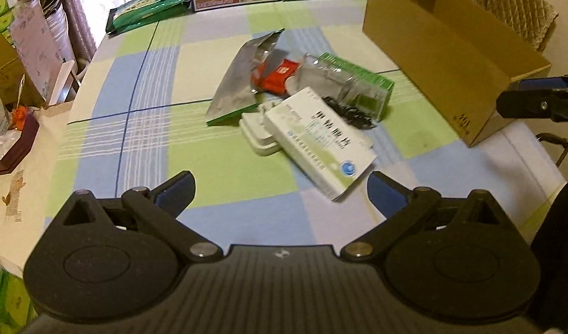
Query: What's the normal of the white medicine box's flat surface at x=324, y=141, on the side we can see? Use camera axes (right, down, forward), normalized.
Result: [0.21, -0.36, -0.91]
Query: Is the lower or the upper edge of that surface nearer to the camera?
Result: lower
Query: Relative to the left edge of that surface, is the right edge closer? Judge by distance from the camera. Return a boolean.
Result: false
